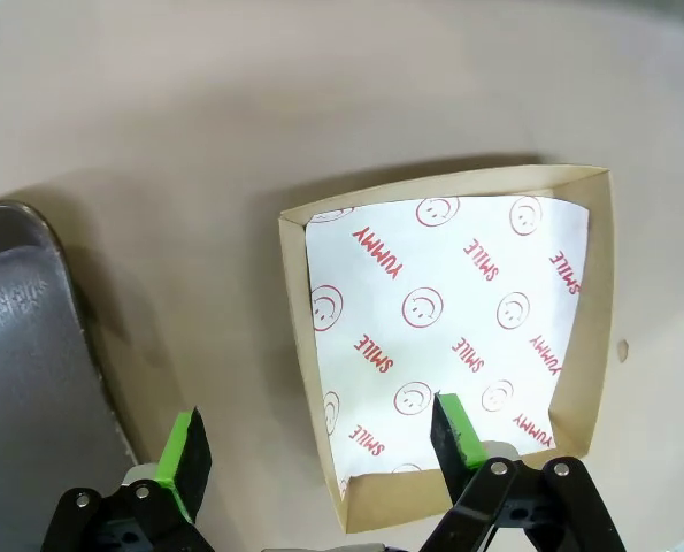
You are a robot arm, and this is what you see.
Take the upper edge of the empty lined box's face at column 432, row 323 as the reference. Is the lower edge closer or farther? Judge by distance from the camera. Farther
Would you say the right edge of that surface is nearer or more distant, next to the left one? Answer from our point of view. More distant
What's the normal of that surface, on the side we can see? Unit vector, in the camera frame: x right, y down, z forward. (0.14, 0.26, -0.96)
